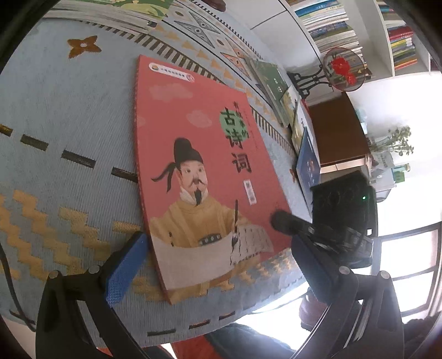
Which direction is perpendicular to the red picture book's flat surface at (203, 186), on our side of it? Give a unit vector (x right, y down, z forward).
x=0.67, y=-0.19, z=-0.72
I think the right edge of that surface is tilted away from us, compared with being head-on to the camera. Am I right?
Yes.
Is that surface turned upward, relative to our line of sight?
Yes.
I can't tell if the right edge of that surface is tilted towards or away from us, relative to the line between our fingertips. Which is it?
Away.
